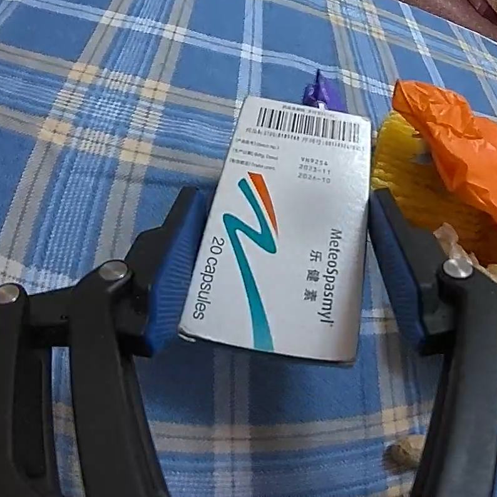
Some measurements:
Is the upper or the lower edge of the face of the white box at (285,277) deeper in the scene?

The upper edge.

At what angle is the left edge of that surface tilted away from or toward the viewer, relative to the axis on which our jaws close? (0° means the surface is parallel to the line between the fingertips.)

2° toward the viewer.

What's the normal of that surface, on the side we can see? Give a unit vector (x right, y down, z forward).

x=-0.04, y=-0.35, z=-0.94

